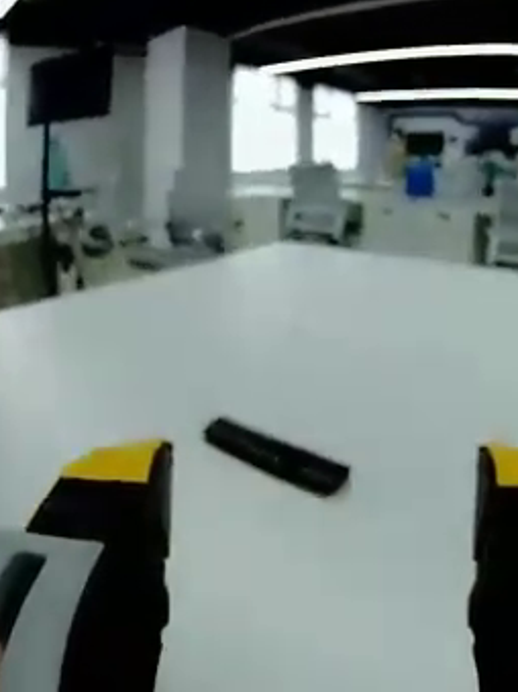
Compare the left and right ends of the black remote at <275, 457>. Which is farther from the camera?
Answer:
Left
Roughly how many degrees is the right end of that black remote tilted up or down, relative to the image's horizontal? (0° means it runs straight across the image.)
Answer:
Down by 23 degrees
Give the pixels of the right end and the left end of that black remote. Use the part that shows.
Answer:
<344, 484> and <207, 426>
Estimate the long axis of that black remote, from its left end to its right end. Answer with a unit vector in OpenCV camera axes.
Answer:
(0.79, 0.23, -0.57)
